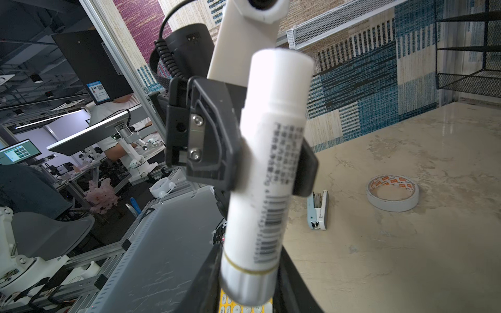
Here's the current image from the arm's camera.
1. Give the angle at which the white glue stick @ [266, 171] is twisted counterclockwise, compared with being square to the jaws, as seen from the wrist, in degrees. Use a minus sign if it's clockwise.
-10
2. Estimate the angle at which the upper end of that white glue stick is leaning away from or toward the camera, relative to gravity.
Away from the camera by 16 deg
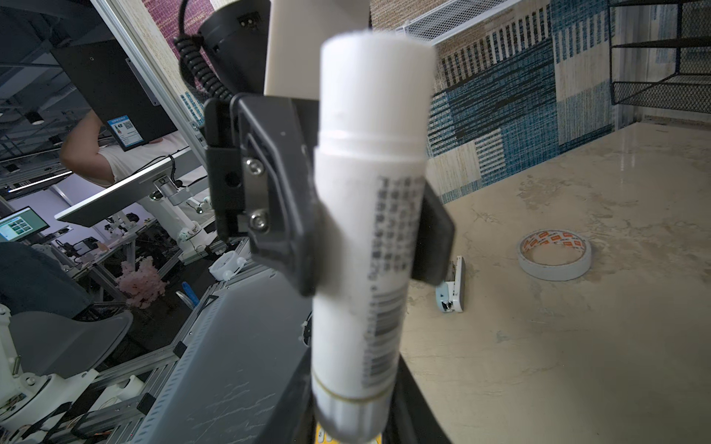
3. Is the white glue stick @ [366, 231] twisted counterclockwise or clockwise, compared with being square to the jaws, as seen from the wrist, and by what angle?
Clockwise by 5 deg
